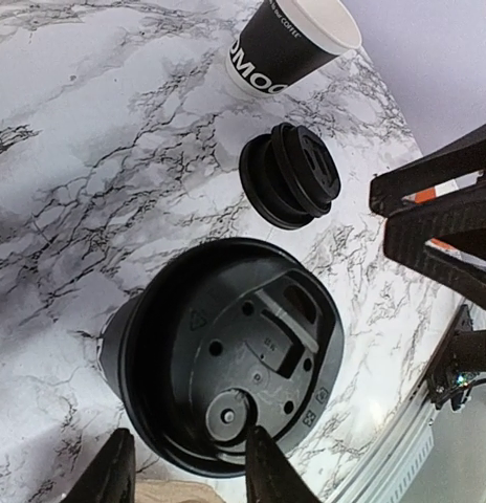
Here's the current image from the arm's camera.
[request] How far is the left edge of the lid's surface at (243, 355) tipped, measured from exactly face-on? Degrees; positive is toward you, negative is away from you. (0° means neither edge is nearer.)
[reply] 33
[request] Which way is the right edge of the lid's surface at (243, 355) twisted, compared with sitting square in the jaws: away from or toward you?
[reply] Away from me
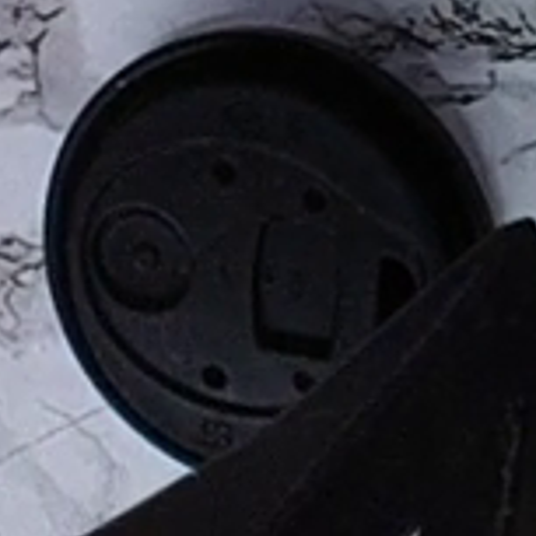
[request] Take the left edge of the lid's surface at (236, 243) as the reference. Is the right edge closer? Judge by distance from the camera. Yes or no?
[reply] Yes
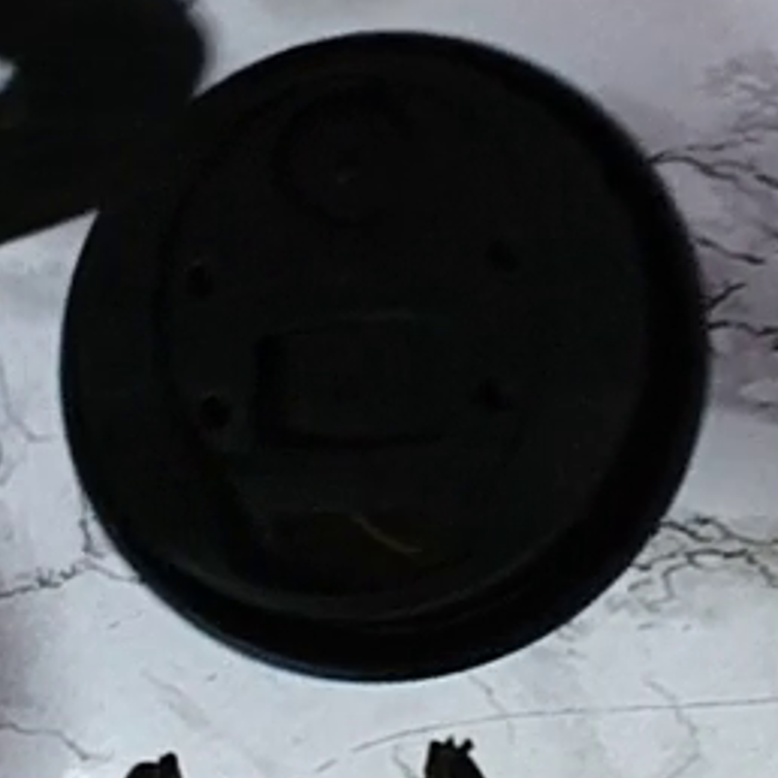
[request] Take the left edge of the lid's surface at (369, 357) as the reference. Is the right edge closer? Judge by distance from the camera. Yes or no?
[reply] Yes
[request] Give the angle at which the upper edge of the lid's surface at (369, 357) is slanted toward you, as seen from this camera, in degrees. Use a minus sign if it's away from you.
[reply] -10
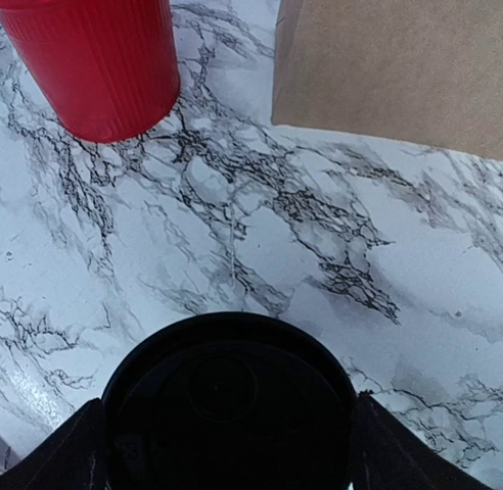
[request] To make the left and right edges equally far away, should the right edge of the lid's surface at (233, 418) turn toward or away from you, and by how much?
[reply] Turn it toward me by 2 degrees
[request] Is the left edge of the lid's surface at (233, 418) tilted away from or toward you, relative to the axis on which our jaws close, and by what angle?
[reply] Toward me by 1 degree
